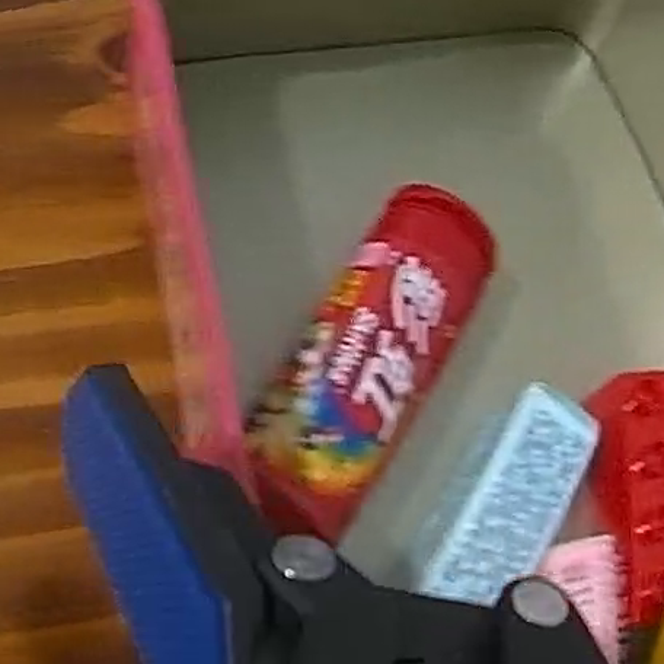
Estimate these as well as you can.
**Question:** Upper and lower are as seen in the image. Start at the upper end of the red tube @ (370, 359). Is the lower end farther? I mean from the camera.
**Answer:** no

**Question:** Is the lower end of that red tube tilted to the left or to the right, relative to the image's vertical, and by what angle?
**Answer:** 30° left

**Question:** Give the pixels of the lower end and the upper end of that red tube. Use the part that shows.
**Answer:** (270, 513) and (455, 197)

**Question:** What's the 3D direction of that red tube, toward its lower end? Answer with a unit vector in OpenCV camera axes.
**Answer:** (-0.46, 0.72, -0.52)

